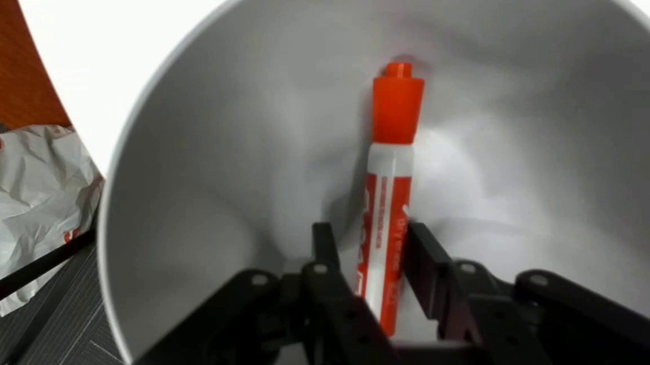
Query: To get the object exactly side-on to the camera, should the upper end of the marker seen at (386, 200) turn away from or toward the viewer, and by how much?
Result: turn it 11° away from the viewer
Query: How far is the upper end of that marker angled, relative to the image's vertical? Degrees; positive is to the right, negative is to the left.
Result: 5
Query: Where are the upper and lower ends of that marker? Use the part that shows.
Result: (399, 63) and (374, 334)
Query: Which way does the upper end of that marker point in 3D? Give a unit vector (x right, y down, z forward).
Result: (0.06, -0.99, -0.14)
